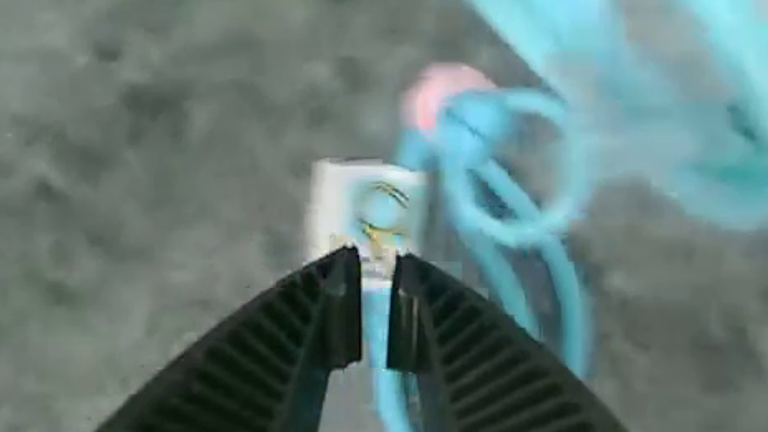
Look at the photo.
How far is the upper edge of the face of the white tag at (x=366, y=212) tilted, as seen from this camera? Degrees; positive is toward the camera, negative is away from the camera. 5
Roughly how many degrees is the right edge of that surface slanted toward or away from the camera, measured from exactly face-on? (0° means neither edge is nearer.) Toward the camera by 1 degree
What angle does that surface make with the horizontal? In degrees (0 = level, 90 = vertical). 2 degrees
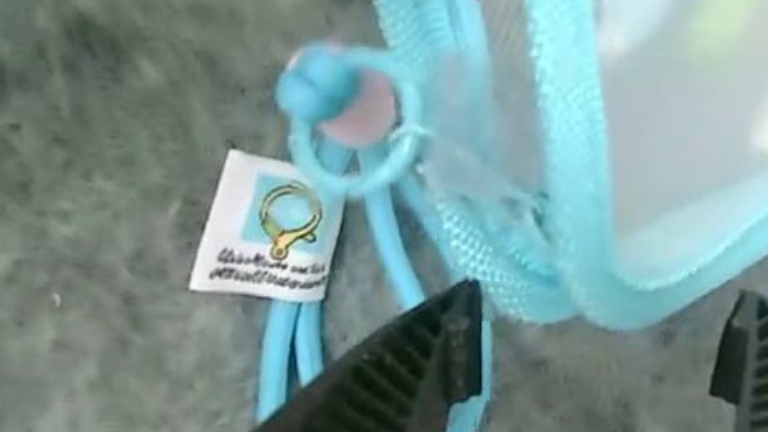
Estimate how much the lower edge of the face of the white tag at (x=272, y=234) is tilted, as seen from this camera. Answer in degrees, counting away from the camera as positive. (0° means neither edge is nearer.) 0
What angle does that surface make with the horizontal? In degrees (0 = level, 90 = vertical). 1 degree
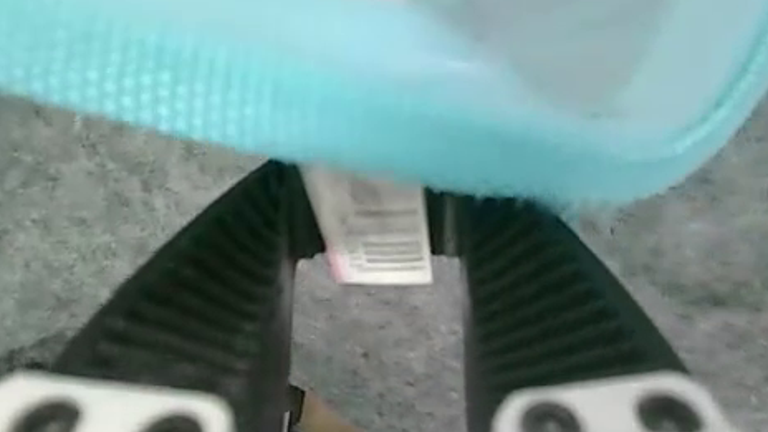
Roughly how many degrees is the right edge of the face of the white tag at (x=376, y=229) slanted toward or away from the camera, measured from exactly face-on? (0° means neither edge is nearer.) Away from the camera by 1 degree
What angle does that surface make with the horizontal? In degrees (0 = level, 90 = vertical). 13 degrees
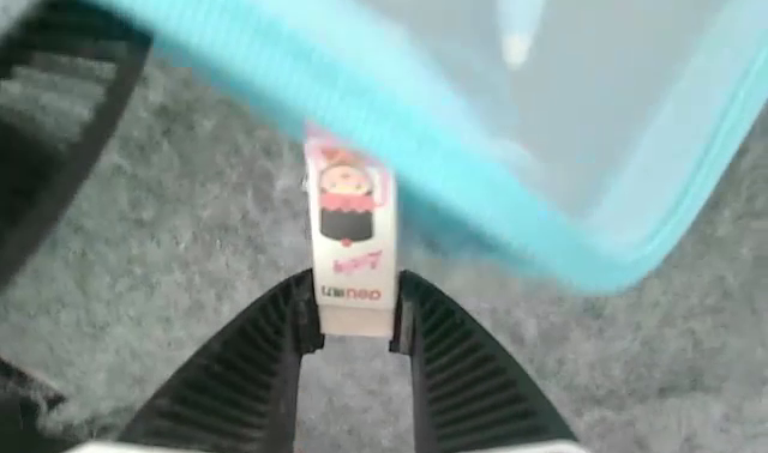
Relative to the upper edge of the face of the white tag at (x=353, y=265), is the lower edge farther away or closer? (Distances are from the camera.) Farther away
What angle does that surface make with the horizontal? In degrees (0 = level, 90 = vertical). 6 degrees
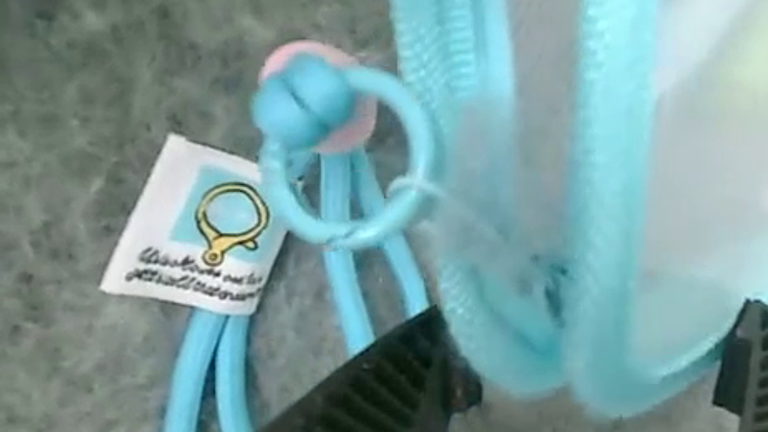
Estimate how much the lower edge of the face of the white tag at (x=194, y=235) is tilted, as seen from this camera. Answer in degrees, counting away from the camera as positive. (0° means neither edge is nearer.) 5
